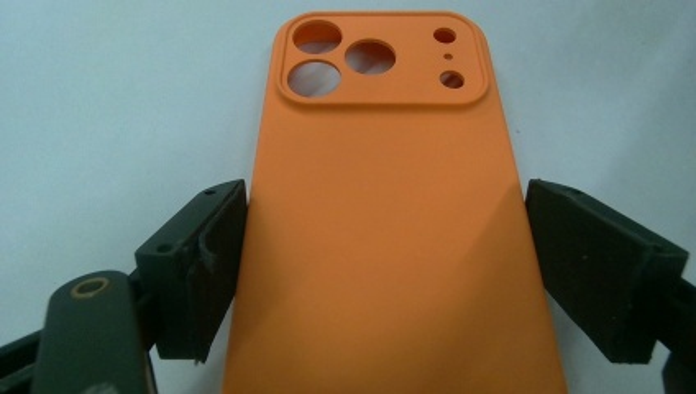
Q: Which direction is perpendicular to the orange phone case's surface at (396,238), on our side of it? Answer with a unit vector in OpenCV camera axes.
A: [-0.02, -0.43, -0.90]
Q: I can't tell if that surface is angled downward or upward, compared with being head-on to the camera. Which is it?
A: up
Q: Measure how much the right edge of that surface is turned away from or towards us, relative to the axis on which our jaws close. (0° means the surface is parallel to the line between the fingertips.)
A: towards by 1 degree
